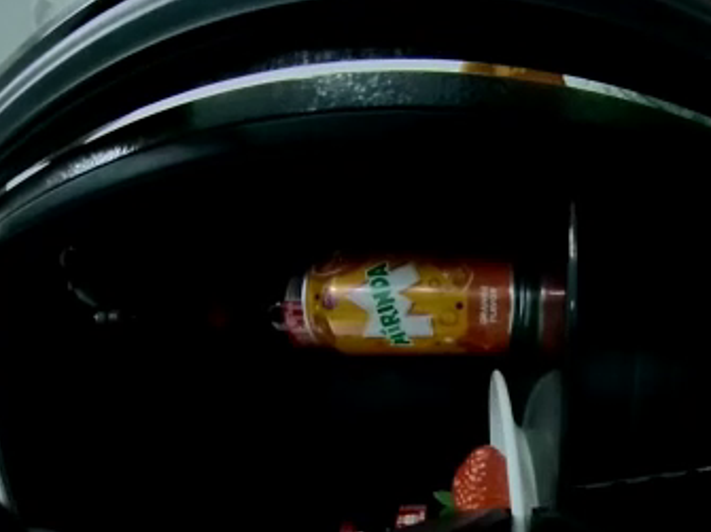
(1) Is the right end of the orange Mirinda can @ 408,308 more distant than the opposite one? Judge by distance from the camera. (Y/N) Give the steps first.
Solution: Ends: right 525,314; left 283,305
Axis, left to right (right, down, forward): (0.95, 0.01, -0.32)
Result: N
